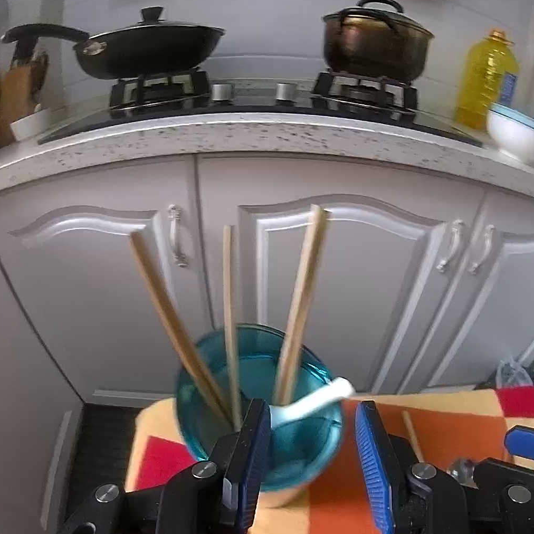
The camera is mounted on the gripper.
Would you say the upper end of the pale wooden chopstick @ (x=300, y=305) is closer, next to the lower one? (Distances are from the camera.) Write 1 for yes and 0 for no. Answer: 1
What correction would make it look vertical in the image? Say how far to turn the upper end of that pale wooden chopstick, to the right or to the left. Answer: turn it 12 degrees to the left
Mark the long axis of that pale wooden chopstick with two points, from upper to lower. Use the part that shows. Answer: (x=321, y=206) and (x=280, y=405)
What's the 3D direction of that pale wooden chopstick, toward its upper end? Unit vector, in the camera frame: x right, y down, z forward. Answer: [0.15, -0.95, -0.28]
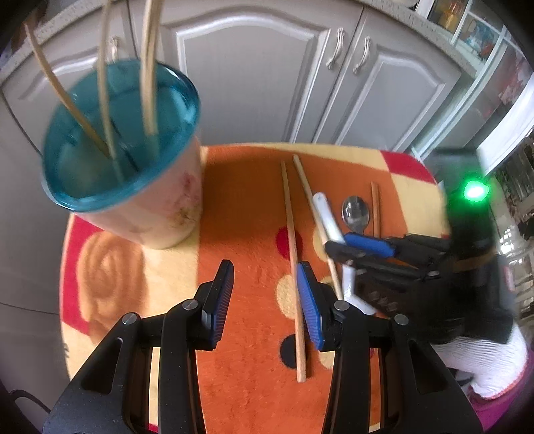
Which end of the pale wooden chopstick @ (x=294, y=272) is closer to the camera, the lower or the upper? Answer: the lower end
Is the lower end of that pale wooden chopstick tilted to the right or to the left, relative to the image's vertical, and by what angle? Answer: 5 degrees to the right
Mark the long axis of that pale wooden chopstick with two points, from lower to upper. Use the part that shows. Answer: (x=301, y=382) and (x=282, y=161)
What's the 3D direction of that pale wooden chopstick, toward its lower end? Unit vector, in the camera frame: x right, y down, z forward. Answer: [0.06, 0.91, -0.40]
